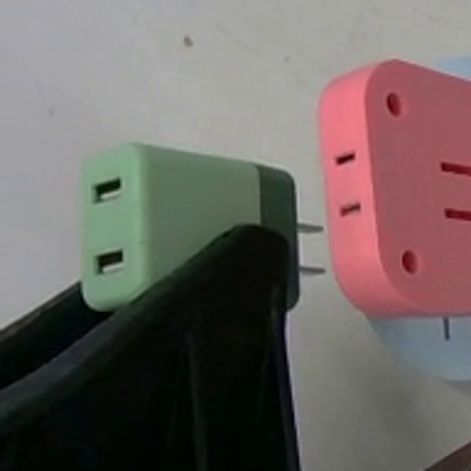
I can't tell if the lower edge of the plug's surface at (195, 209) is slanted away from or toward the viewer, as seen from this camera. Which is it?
Toward the viewer.

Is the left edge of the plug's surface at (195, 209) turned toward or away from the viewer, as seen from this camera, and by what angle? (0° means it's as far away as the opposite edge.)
Toward the viewer by 32°.

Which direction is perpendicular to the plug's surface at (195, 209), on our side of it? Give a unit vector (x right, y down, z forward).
x=0.55, y=-0.16, z=-0.82

